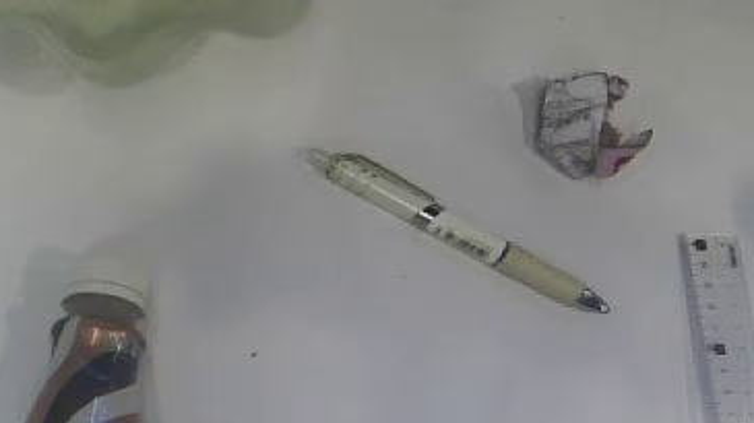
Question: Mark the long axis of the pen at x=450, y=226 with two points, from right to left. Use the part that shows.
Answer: x=605, y=313 and x=304, y=144

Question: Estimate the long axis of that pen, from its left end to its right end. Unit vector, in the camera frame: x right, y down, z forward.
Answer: [0.85, 0.50, 0.15]

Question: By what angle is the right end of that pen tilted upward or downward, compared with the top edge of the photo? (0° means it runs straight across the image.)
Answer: down by 29°

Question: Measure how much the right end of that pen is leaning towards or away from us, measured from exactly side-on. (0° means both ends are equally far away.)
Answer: away by 13°

